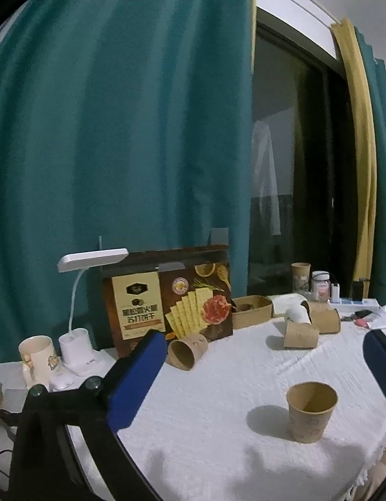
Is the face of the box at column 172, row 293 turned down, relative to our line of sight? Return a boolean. True
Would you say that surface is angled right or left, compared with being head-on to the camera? Right
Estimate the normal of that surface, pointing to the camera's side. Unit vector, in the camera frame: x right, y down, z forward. x=0.38, y=0.08, z=-0.92
